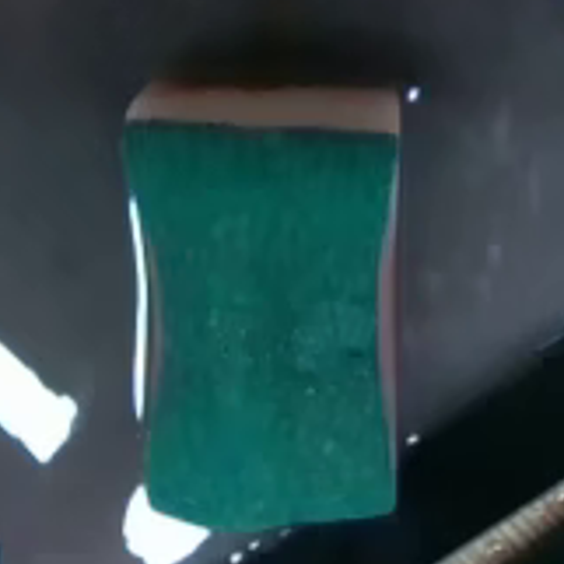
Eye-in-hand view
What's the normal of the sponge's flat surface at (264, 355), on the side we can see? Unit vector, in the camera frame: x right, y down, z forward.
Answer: [-0.11, 0.38, -0.92]
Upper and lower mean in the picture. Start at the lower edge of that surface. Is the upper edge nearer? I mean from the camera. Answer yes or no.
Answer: Yes.
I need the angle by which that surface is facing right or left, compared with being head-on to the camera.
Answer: Left by 8°.
